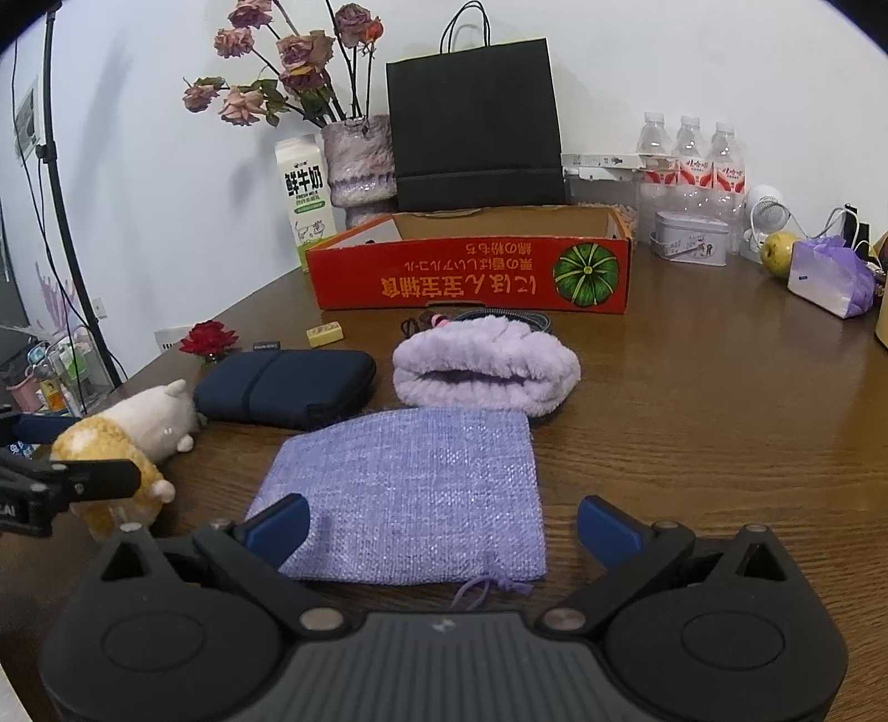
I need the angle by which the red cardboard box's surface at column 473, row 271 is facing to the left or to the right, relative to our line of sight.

15 deg to the left.

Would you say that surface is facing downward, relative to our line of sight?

Yep.

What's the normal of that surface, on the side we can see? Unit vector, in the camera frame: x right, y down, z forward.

x=-0.30, y=0.51, z=-0.80

